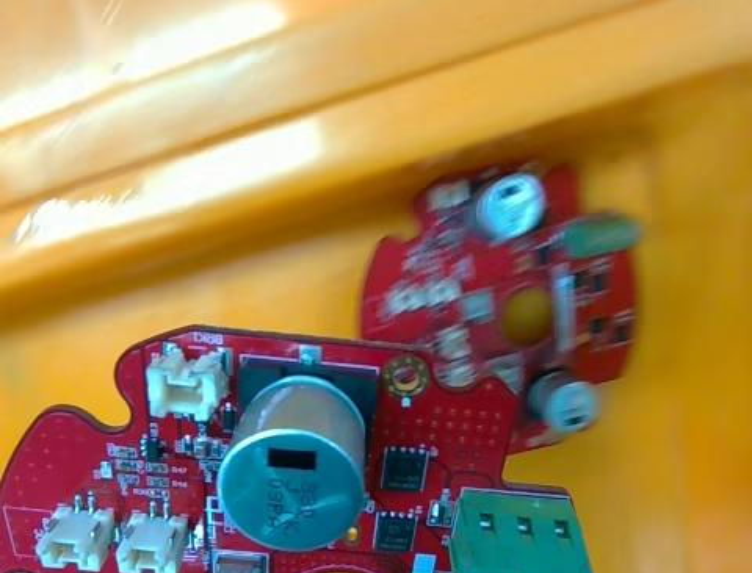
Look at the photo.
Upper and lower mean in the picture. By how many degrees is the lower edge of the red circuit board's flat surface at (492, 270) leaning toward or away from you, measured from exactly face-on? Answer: away from me by 7 deg
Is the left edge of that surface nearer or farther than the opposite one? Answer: nearer
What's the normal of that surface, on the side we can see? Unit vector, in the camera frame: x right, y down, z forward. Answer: [0.14, 0.13, -0.98]
